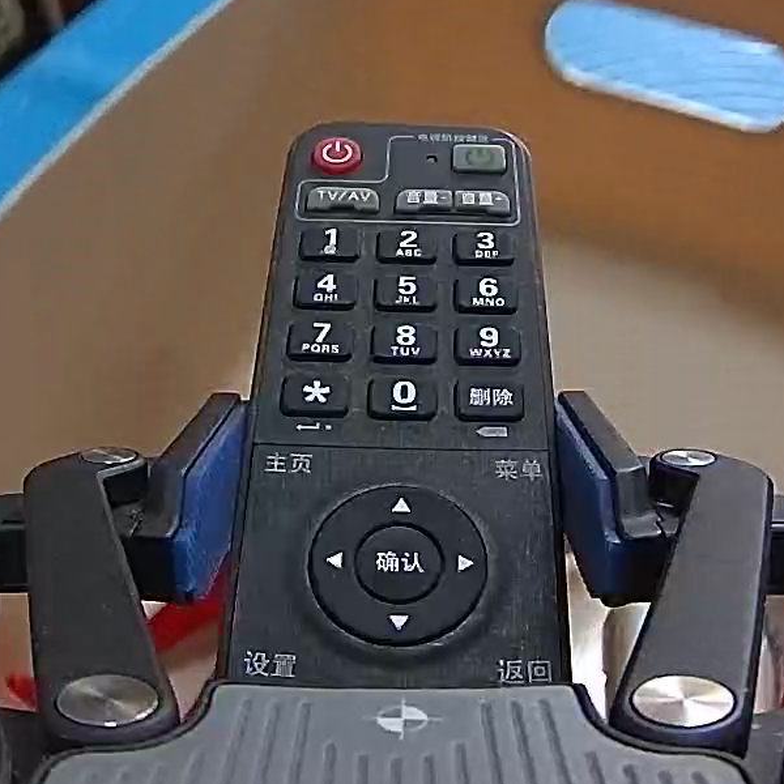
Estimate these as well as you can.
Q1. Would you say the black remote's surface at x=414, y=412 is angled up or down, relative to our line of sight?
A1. up

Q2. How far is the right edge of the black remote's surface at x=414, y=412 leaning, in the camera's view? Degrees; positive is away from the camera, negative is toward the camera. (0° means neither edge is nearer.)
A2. 0

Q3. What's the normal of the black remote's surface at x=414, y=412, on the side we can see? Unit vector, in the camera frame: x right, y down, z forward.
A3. x=-0.01, y=-0.57, z=-0.82

